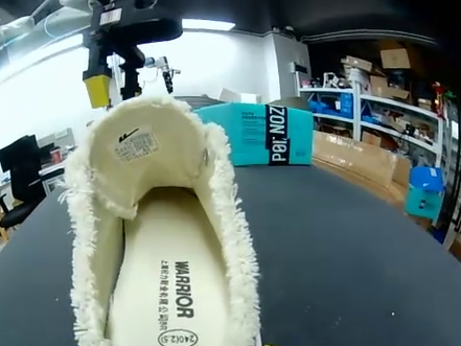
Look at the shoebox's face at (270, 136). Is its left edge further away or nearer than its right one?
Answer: nearer
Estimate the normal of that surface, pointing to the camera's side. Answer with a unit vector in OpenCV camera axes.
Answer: x=0.37, y=0.24, z=-0.90
